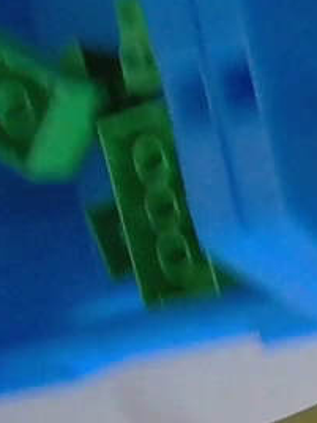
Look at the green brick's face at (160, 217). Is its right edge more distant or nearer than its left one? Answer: Nearer.
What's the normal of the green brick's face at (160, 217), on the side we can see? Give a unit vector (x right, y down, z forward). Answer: x=-0.67, y=0.12, z=-0.73
